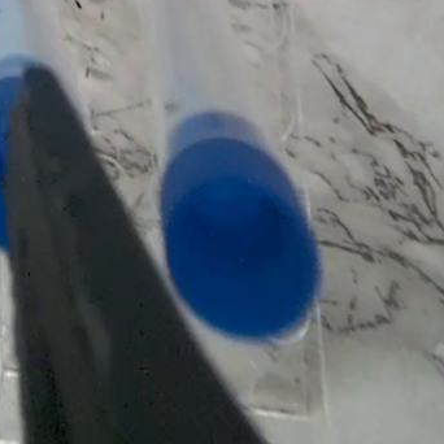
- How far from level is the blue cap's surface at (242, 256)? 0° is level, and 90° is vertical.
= 2°
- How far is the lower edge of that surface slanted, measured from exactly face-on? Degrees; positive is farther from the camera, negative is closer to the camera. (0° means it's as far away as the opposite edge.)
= 22
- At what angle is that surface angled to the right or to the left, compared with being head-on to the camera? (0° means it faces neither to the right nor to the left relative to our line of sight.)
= 5° to the right
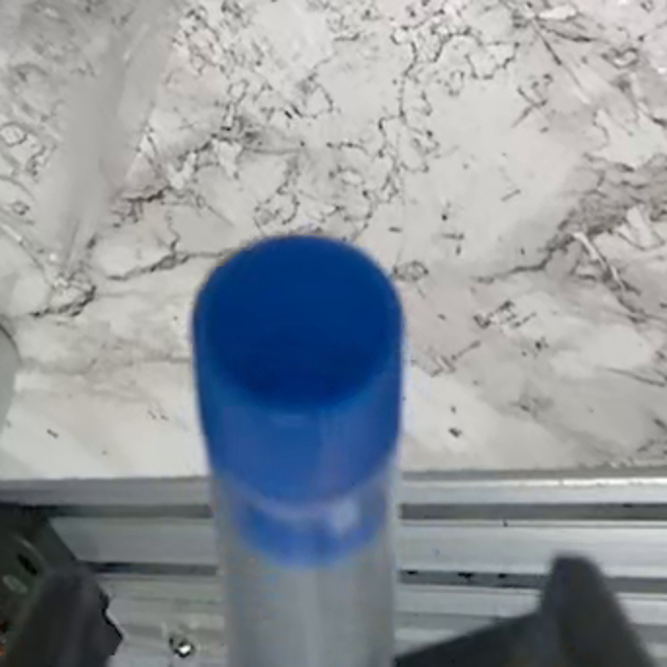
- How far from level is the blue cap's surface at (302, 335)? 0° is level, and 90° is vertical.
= 72°
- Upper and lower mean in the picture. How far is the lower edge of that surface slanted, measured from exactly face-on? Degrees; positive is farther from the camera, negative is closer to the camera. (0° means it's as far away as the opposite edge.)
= -19
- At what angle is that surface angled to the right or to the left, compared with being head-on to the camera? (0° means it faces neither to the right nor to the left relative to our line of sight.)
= 3° to the left
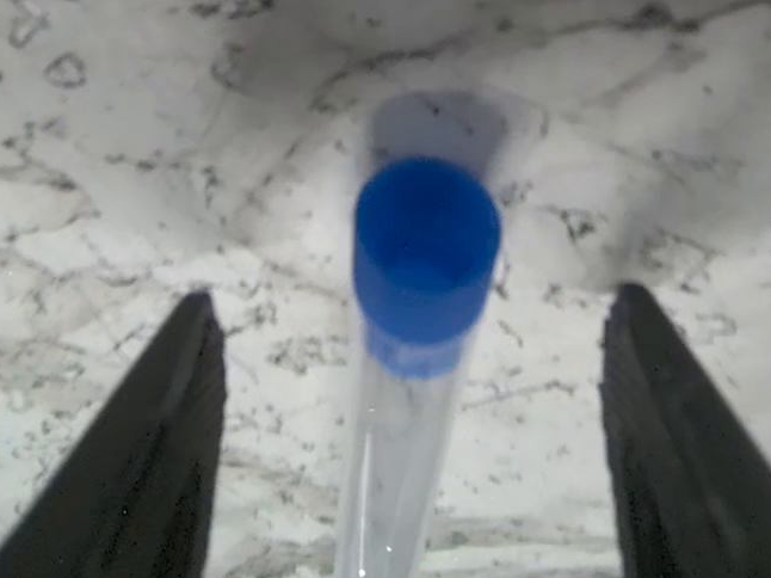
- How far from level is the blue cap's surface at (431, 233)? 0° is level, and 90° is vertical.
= 81°
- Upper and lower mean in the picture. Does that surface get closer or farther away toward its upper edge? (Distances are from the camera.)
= Farther away
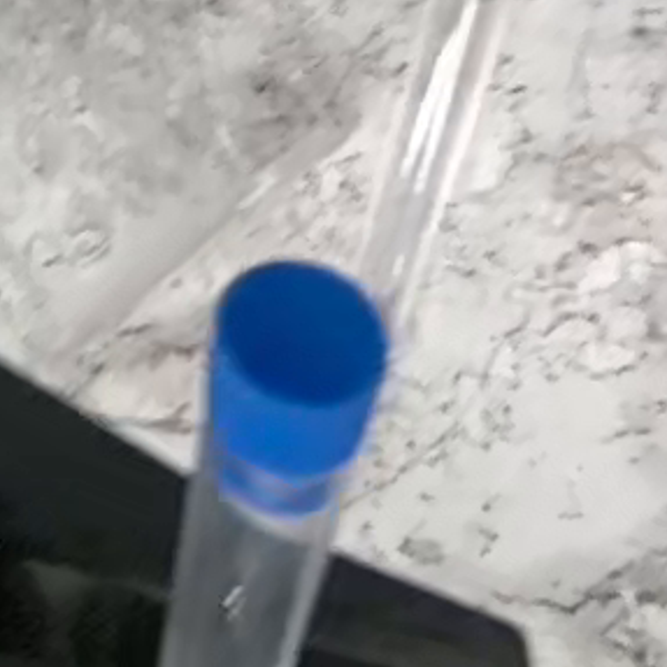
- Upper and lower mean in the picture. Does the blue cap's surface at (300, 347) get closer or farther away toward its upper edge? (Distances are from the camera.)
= Farther away
